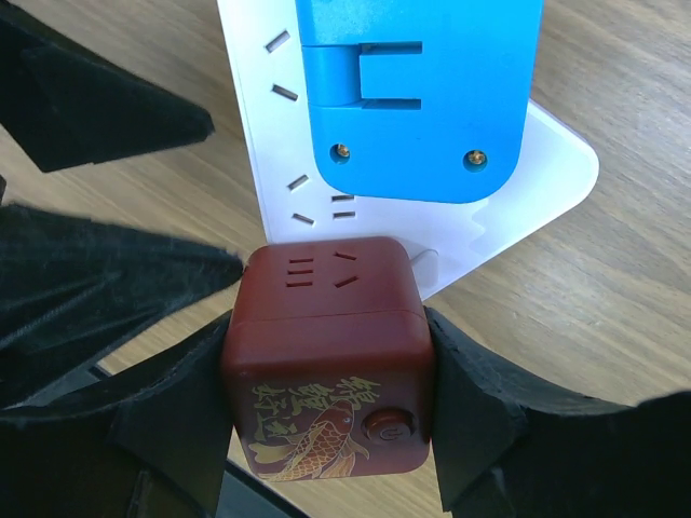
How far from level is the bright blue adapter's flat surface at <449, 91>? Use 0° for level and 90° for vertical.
11°
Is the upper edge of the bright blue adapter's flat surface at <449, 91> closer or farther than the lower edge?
closer
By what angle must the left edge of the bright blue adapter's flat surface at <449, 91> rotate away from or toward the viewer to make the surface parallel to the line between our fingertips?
turn it 18° toward the viewer
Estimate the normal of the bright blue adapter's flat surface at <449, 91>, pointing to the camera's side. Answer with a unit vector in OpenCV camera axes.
[-0.31, 0.58, -0.75]
